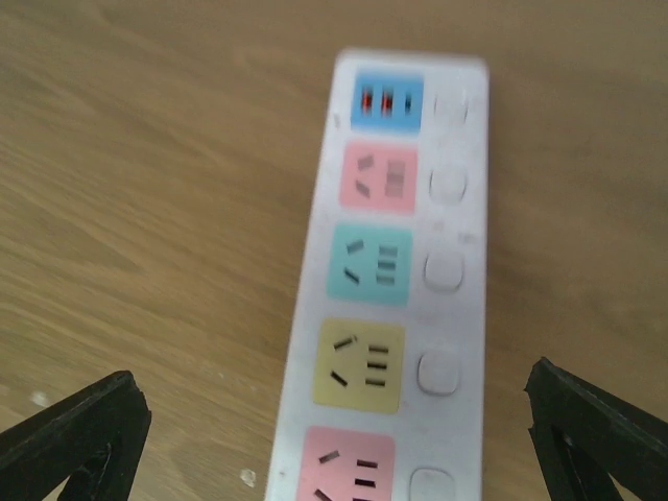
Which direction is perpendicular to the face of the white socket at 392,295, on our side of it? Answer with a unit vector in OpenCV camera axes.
(-0.02, -0.33, -0.94)

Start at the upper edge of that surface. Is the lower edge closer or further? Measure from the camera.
Closer

